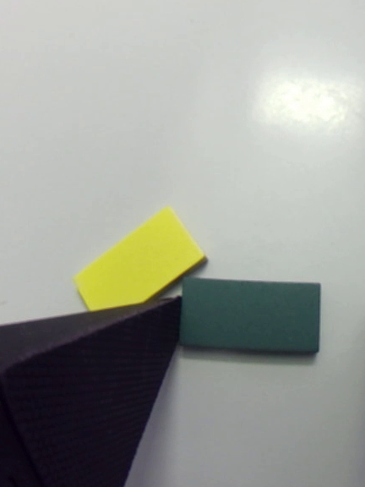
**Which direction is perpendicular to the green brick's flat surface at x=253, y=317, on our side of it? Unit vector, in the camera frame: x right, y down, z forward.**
(-0.22, -0.21, -0.95)

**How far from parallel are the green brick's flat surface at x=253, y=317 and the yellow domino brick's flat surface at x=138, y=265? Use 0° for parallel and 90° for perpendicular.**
1°.

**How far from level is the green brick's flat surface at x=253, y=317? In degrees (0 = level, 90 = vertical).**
1°.

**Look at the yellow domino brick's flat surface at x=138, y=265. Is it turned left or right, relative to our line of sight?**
Left.

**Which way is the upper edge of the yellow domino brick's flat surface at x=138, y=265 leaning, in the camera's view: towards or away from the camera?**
Away from the camera.

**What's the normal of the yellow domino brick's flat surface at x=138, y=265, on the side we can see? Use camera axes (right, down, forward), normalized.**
(-0.21, -0.22, -0.95)

